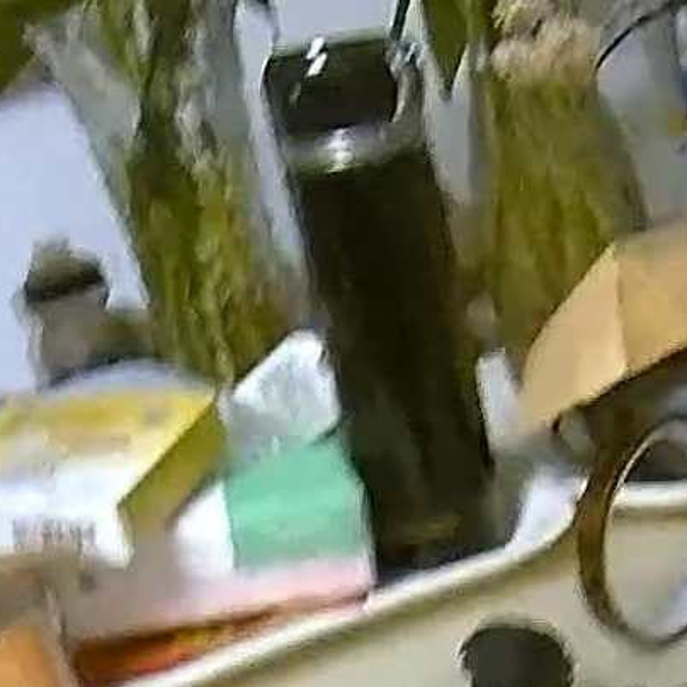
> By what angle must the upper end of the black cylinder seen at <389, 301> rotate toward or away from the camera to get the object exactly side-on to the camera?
turn it away from the camera by 11°
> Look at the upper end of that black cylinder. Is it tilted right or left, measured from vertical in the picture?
left
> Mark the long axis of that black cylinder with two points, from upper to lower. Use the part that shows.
<332, 40> and <439, 567>
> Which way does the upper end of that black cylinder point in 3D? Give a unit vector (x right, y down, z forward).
x=-0.19, y=-0.96, z=-0.21
